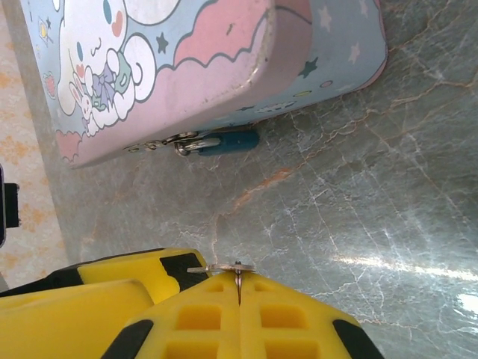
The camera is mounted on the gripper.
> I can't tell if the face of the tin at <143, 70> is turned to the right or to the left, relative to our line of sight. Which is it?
To the left.
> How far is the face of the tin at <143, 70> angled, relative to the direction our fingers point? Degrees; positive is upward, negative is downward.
10
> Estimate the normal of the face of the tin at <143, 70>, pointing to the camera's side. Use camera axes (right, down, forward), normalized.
(-0.70, 0.21, -0.68)
